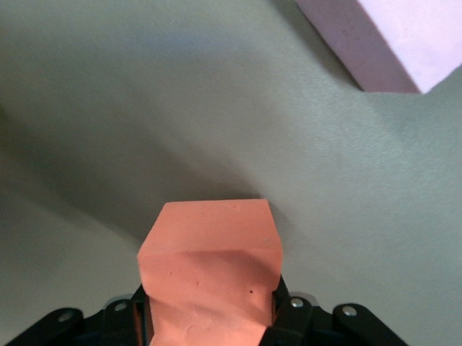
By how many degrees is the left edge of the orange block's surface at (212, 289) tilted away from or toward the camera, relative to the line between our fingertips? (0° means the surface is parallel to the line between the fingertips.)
toward by 1 degree

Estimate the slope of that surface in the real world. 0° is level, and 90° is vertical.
6 degrees

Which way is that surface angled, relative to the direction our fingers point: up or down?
down

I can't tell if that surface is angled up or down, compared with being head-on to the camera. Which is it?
down

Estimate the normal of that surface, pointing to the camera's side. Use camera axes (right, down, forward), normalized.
x=0.01, y=0.25, z=-0.97

